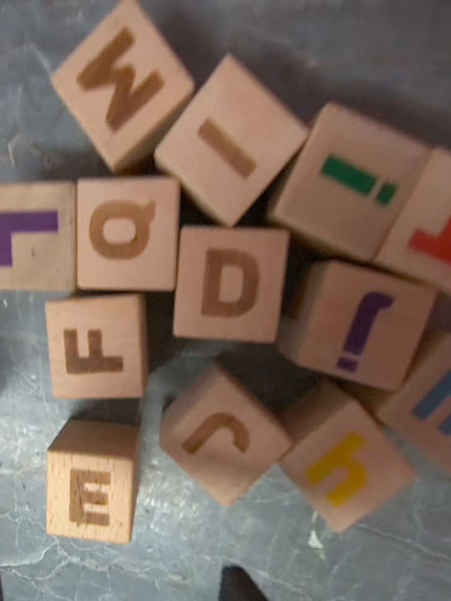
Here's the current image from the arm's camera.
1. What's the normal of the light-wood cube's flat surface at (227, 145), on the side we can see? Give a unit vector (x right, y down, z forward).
x=0.11, y=0.08, z=-0.99
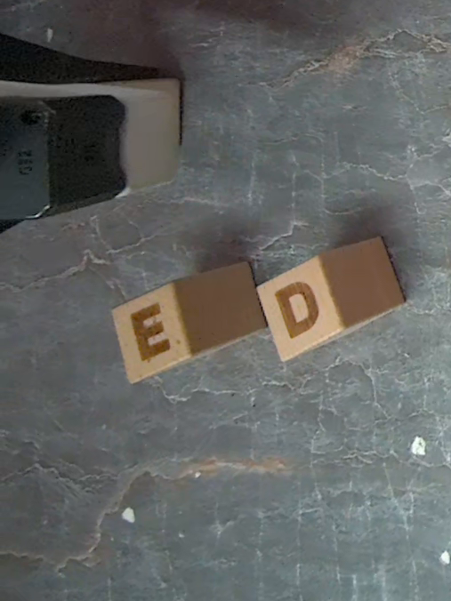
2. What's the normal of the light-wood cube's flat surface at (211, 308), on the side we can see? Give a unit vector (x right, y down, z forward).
x=0.57, y=-0.25, z=-0.78
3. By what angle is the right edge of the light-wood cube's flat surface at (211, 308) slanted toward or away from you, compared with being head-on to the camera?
35 degrees away
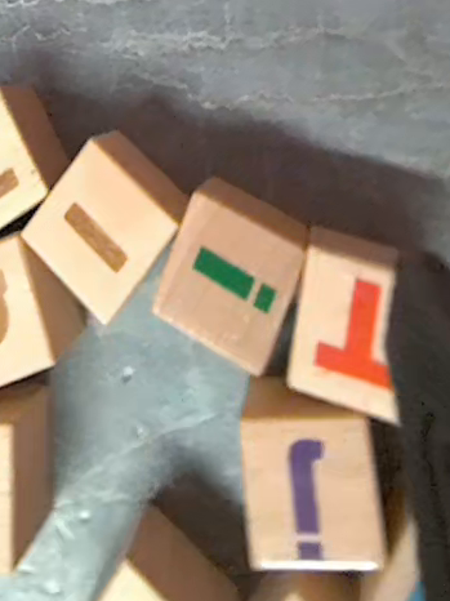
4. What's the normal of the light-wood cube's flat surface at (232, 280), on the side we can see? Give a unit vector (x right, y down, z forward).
x=-0.12, y=0.20, z=-0.97
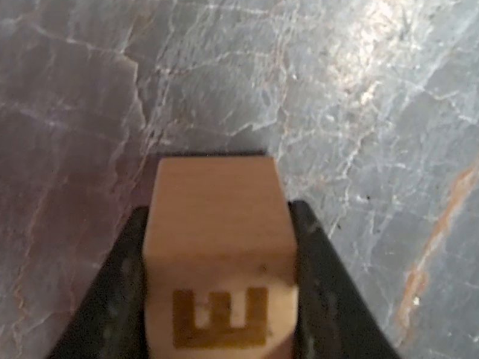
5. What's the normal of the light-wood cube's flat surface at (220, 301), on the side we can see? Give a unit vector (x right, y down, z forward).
x=0.07, y=0.57, z=-0.82
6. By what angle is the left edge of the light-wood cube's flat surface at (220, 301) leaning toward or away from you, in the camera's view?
2 degrees toward
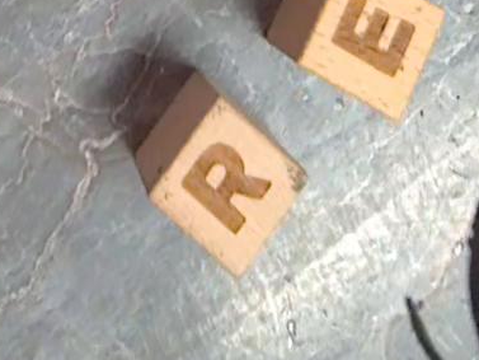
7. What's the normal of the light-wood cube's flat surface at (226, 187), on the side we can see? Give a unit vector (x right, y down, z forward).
x=0.23, y=0.30, z=-0.93
